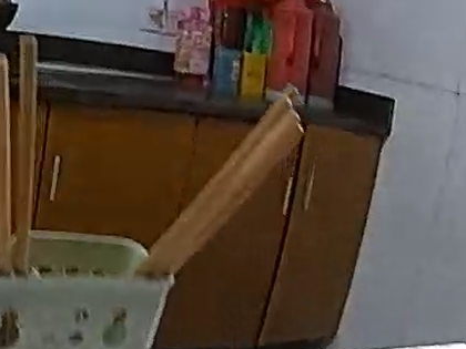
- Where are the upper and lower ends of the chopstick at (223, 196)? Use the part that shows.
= (299, 107) and (143, 281)
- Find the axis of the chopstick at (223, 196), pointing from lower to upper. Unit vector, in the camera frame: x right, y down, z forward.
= [0.68, -0.72, -0.14]
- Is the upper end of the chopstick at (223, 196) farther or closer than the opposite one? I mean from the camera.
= Closer
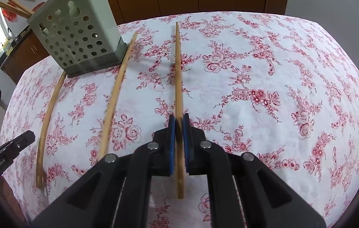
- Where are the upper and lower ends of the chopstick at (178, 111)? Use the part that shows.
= (177, 22) and (180, 198)
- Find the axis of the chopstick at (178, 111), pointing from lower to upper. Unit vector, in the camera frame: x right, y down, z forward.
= [-0.02, -0.90, 0.44]
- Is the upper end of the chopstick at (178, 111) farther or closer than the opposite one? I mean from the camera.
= Farther
